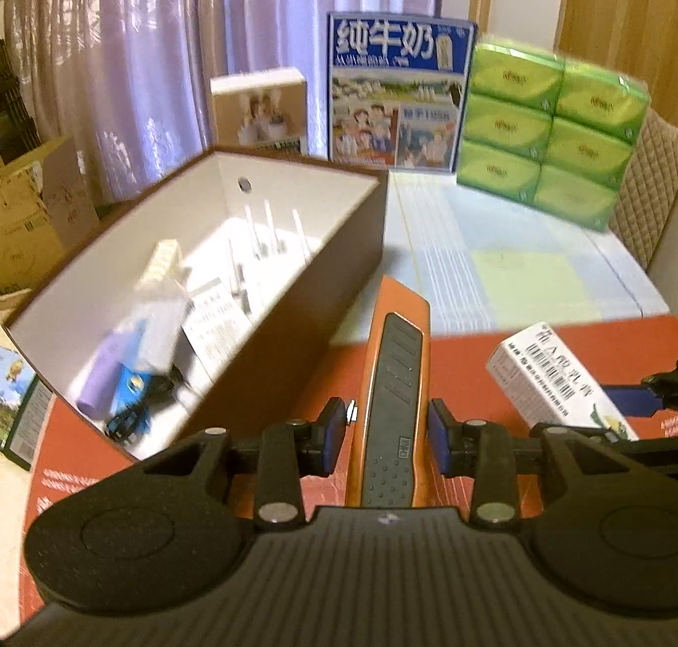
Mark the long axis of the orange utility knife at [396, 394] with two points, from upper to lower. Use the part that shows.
[403, 277] and [387, 510]
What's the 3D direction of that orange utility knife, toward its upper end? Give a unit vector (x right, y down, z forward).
(0.15, -0.79, 0.60)
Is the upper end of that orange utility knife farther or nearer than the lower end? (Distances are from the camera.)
Farther.
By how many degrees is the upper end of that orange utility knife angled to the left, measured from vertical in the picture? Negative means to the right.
-4
